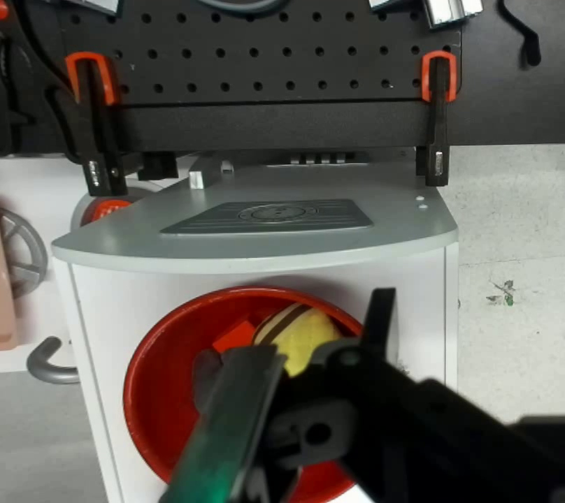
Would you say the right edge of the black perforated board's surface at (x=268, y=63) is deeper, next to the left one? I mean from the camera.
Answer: No.
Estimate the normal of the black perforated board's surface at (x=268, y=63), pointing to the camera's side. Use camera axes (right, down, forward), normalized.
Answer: (-0.20, 0.29, -0.94)
